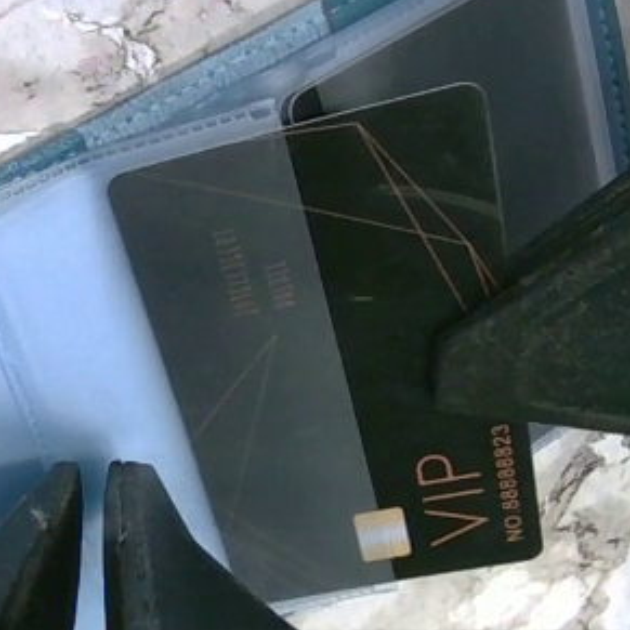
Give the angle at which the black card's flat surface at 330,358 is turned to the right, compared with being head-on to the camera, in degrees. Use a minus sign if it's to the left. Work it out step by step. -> Normal (right, down, forward): (0.06, 0.38, -0.92)
Result: 4
